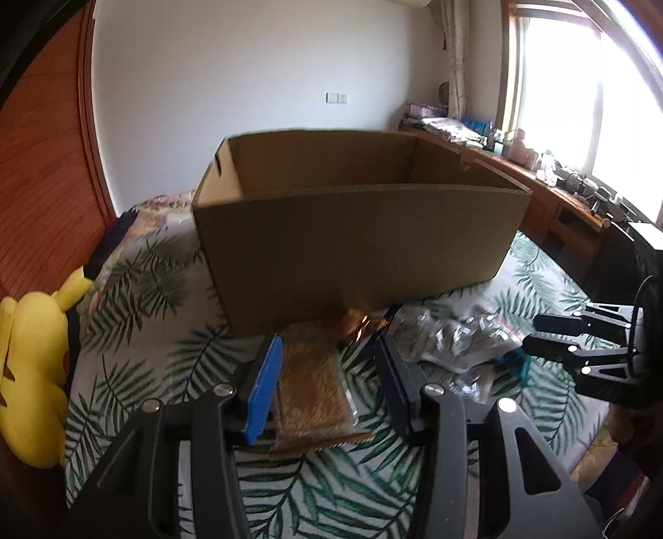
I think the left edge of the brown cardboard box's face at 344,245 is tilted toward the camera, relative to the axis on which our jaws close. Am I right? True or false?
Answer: true
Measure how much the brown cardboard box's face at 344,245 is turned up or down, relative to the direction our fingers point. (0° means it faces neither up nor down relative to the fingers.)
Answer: down by 29°
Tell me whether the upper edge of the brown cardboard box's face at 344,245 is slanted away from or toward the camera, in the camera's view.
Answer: toward the camera
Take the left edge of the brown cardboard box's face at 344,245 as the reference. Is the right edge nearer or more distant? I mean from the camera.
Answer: more distant
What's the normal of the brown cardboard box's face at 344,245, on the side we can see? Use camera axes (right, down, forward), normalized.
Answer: [0.30, 0.65, -0.70]
